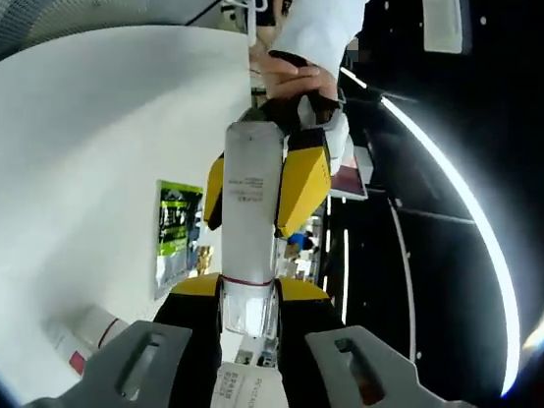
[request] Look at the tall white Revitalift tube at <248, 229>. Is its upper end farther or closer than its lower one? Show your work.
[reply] Ends: upper <252, 121>; lower <244, 335>
Axis, lower to upper (right, down, forward): [0.04, -1.00, -0.08]
Result: closer
